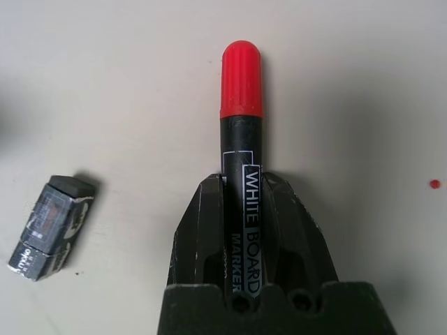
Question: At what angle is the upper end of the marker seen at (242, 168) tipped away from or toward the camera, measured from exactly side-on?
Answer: away by 5°

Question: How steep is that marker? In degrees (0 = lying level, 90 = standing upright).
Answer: 1°

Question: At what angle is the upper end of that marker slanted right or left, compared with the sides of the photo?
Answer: left by 1°

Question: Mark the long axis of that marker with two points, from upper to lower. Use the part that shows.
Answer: (240, 40) and (243, 296)

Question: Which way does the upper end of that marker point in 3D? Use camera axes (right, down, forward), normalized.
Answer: x=-0.01, y=-1.00, z=0.08

